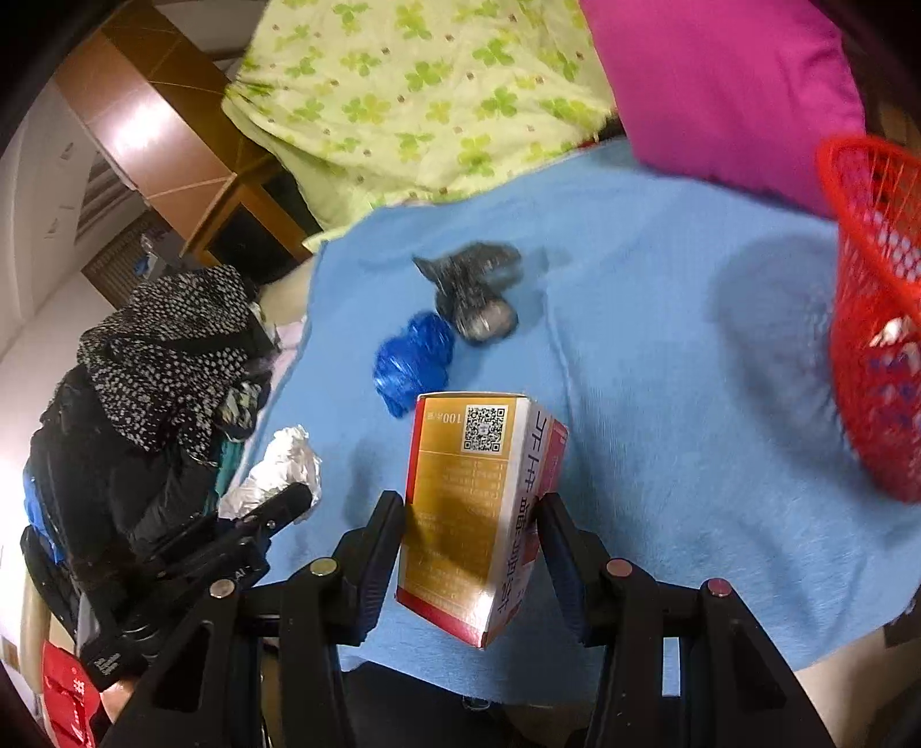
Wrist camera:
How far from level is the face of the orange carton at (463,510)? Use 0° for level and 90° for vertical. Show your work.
Normal (right, down, forward): x=-0.54, y=-0.18, z=-0.82
Up: x=-0.53, y=-0.59, z=-0.61
Result: 26°
